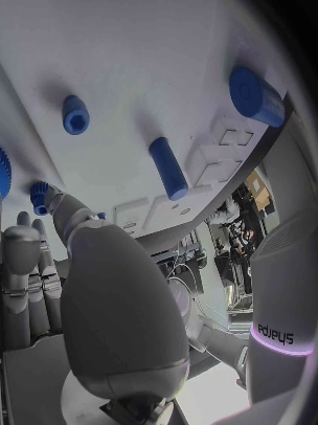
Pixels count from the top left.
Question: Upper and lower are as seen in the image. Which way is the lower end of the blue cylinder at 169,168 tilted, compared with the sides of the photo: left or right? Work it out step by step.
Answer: Ends: lower 181,198; upper 155,140
Result: right

